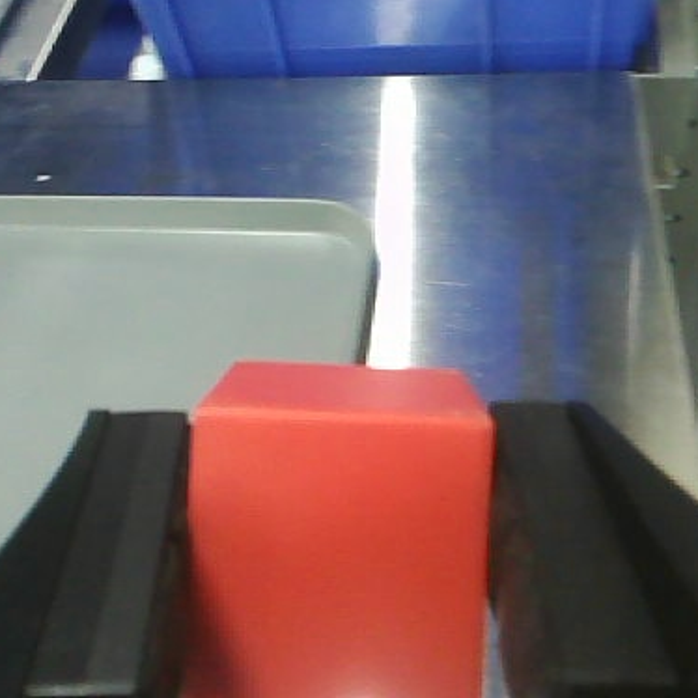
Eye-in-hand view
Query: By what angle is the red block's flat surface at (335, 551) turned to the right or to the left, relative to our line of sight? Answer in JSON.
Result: {"direction": "right", "degrees": 1}
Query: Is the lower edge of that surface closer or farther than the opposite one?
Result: farther
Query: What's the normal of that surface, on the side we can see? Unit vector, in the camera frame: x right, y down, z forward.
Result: [0.04, 0.24, -0.97]
